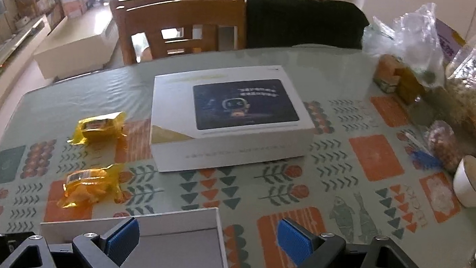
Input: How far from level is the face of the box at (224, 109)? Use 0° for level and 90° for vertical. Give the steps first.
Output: Normal (right, down, forward): x=0.04, y=-0.67, z=-0.74
Up: x=0.04, y=-0.68, z=-0.74
Result: 0°
